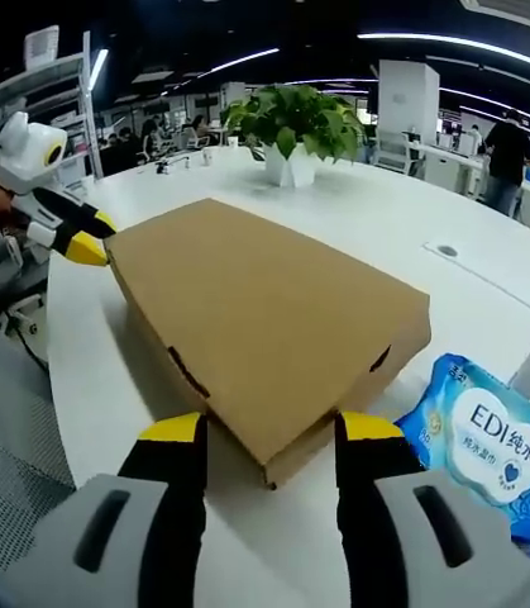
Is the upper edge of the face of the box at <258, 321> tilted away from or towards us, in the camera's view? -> Away.
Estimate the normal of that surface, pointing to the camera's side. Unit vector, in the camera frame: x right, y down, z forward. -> x=-0.06, y=-0.76, z=-0.65
